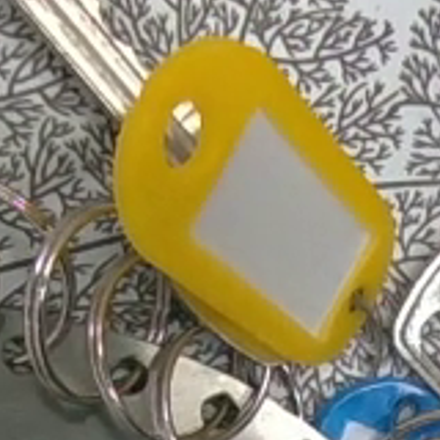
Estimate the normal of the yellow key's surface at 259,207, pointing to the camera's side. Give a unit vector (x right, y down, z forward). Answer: (0.70, 0.33, -0.64)
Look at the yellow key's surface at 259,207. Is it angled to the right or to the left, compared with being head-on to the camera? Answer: to the right
